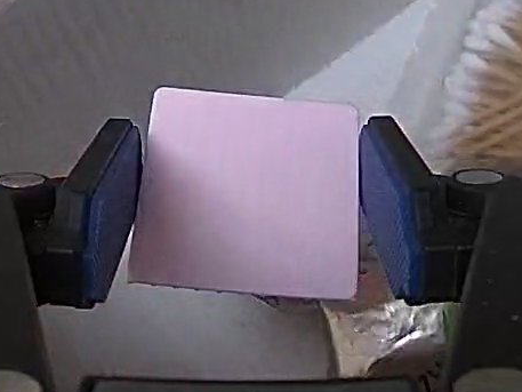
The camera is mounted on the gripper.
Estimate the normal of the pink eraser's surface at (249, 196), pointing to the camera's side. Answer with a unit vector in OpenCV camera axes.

[0.01, -0.28, -0.96]

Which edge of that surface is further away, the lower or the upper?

upper

